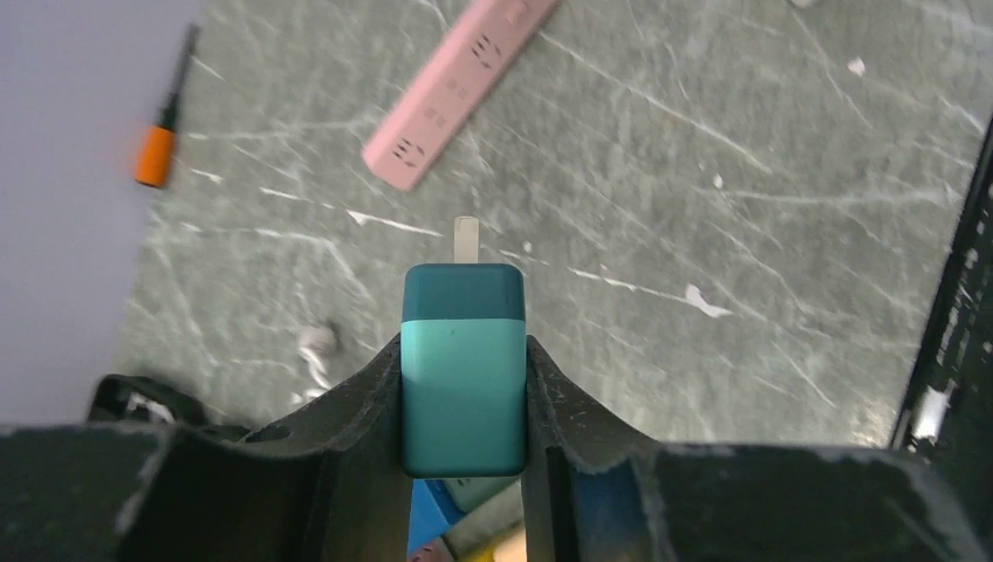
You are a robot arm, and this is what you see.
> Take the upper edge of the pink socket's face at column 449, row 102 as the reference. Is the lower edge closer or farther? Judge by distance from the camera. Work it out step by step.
Normal (right, down, forward): x=0.51, y=0.59, z=-0.63
Result: farther
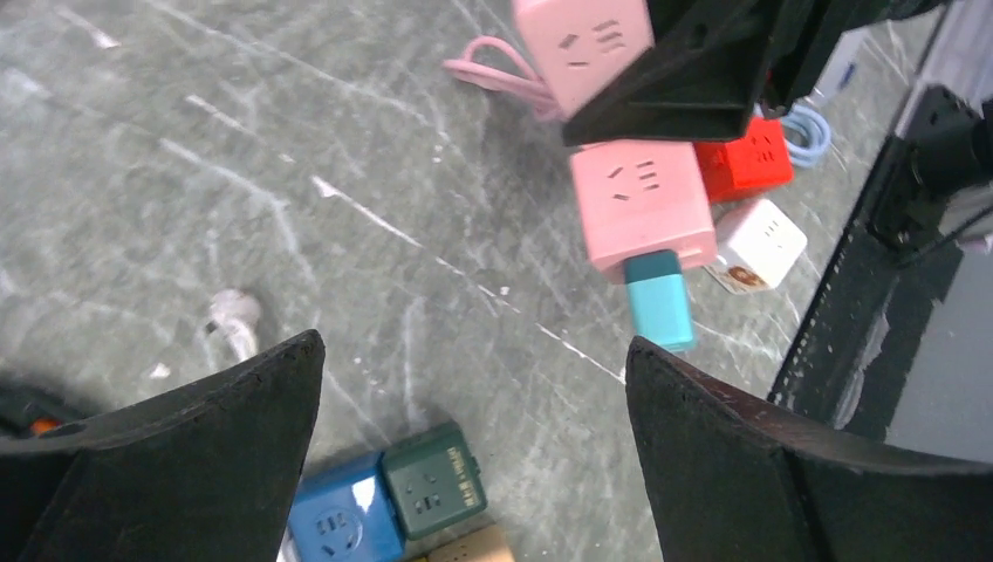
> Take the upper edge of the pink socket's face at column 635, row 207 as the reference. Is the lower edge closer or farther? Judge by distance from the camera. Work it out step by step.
Normal (right, down, forward): x=-0.38, y=-0.17, z=-0.91
Result: closer
